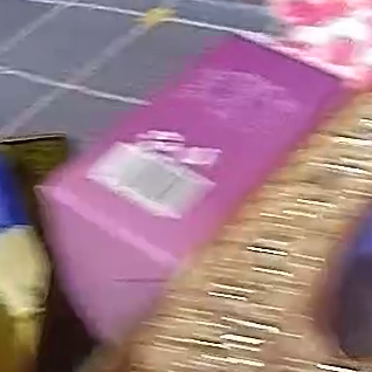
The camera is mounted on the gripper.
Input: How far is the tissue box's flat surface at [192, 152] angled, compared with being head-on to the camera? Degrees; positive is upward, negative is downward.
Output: 45
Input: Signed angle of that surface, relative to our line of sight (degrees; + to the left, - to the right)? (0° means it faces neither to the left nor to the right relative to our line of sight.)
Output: 1
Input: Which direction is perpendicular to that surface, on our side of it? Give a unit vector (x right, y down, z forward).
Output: [-0.02, -0.68, -0.74]
